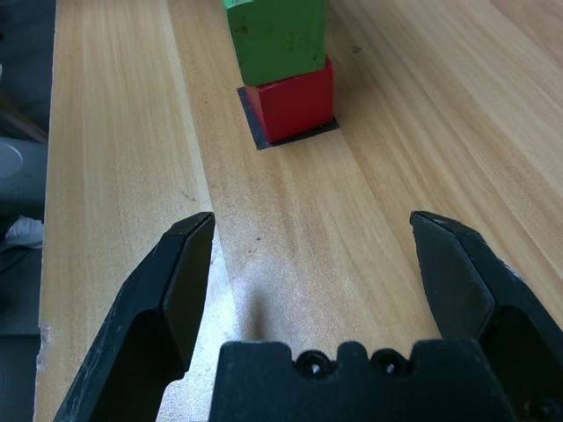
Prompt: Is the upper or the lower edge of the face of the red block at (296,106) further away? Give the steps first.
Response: Normal (right, down, forward): (0.33, 0.80, -0.50)
Result: lower

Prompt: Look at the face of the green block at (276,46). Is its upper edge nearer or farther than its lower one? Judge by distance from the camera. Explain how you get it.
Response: Normal (right, down, forward): (0.27, 0.82, -0.50)
Result: nearer

